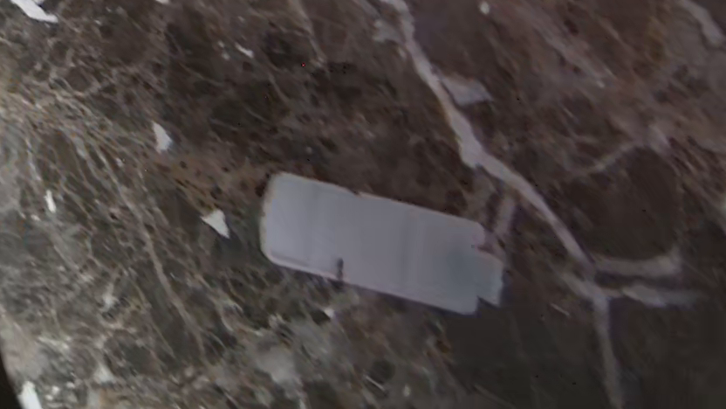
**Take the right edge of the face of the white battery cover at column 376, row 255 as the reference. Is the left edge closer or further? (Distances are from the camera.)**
closer

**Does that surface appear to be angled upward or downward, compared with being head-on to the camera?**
downward

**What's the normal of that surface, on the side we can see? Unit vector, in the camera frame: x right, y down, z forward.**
[0.52, 0.30, -0.80]

